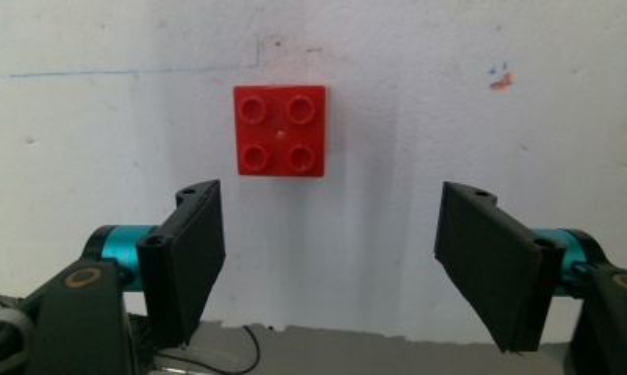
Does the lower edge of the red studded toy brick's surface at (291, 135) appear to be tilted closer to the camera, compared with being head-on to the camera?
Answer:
No
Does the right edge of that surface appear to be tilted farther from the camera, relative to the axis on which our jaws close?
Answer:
No
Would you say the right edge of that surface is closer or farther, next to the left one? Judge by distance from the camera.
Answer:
Closer
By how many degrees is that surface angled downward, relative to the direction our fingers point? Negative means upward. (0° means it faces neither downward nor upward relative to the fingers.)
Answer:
1
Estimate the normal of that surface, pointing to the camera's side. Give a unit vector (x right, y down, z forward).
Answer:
(-0.10, 0.31, -0.94)
